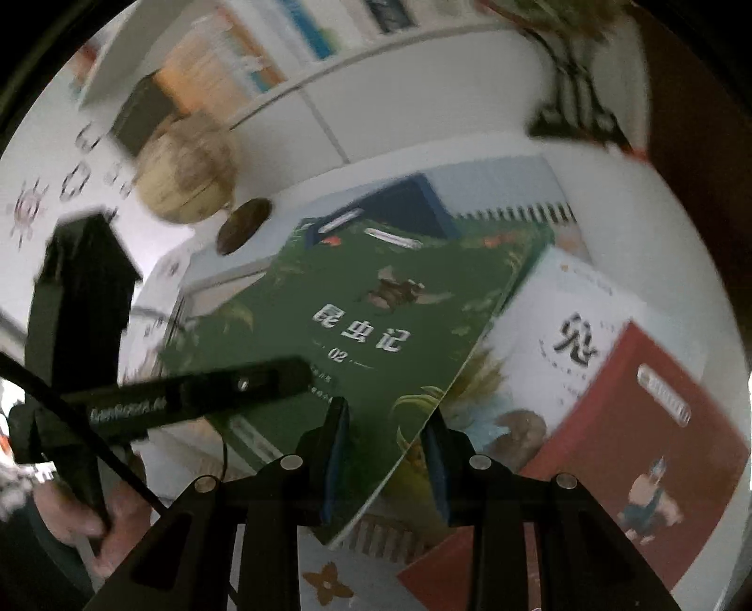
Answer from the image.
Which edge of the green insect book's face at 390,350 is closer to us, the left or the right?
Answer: Right
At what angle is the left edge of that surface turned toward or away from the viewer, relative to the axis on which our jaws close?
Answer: Away by 12°
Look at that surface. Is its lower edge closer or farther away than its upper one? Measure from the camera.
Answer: Closer
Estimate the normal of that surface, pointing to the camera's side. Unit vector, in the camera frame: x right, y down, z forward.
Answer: [-0.21, -0.72, -0.66]
